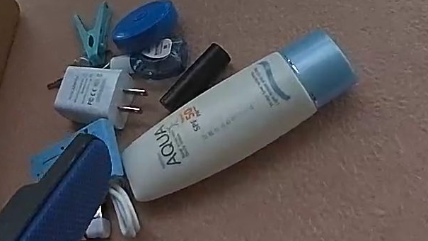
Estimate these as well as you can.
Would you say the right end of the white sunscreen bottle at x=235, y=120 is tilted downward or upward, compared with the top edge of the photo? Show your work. Ends: right x=340, y=49; left x=128, y=187
Result: Upward.
